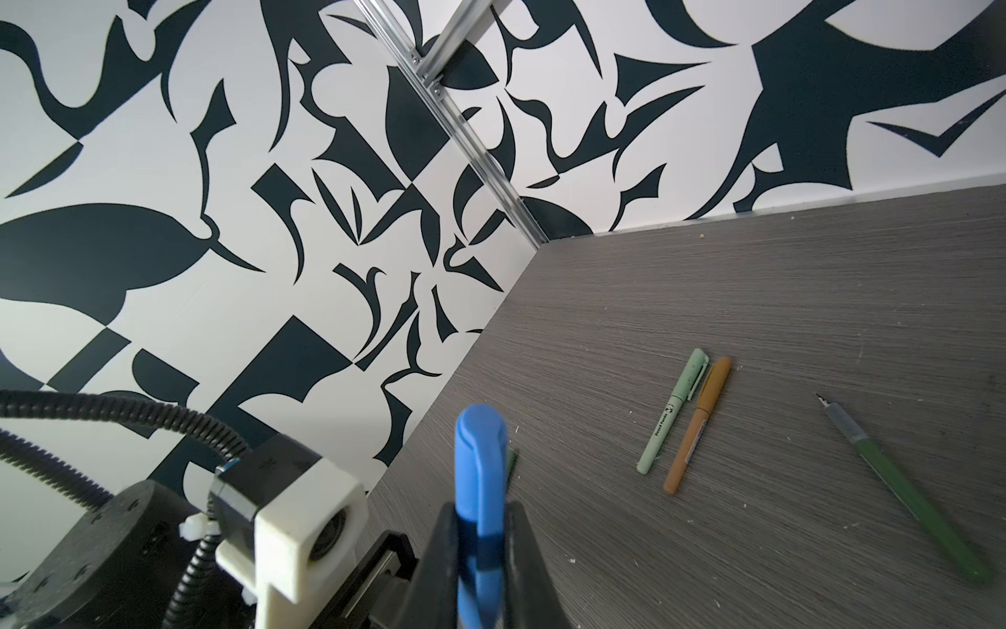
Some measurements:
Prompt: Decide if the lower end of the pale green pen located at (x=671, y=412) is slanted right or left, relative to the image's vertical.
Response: Left

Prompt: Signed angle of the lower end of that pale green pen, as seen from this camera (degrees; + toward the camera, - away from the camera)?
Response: 18

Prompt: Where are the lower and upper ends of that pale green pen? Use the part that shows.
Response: (x=638, y=472) and (x=704, y=351)

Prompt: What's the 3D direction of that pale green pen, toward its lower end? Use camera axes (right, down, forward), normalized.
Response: x=-0.59, y=0.77, z=-0.26

